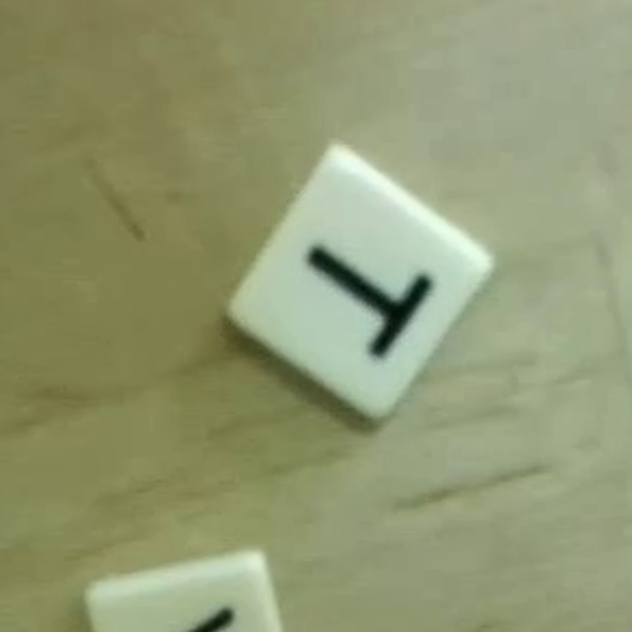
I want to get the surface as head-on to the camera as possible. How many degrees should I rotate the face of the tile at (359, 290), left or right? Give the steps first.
Normal (right, down, forward): x=-0.04, y=0.14, z=-0.99
Result: Turn it 1° right
